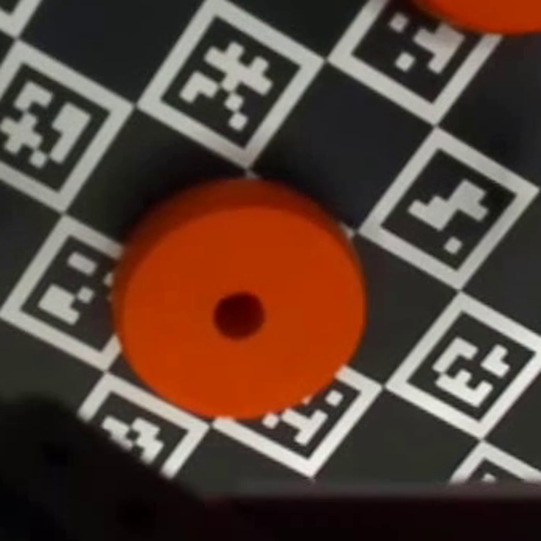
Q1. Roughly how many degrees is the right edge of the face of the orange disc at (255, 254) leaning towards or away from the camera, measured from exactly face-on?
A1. 11 deg away from the camera

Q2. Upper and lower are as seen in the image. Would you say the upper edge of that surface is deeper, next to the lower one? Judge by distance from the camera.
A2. No

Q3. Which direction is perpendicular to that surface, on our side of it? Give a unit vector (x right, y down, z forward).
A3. x=0.18, y=0.47, z=-0.86

